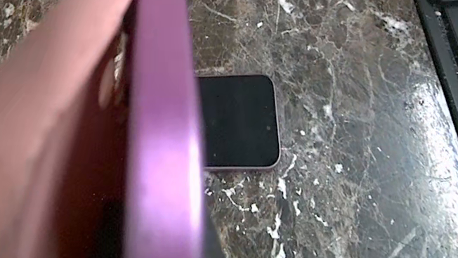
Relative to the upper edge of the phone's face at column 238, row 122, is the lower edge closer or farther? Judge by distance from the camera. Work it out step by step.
Normal (right, down, forward): [-0.14, -0.25, -0.96]
Result: Closer
